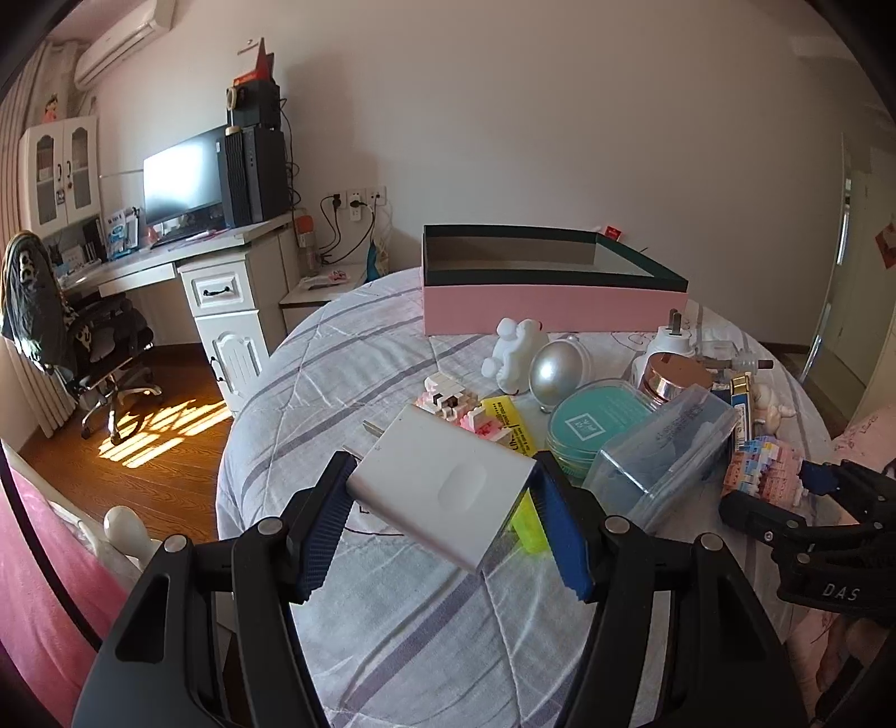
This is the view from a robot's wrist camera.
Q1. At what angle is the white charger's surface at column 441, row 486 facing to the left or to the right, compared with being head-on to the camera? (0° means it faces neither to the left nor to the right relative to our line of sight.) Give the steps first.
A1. Normal (right, down, forward): (-0.07, -0.62, -0.78)
Result: 5° left.

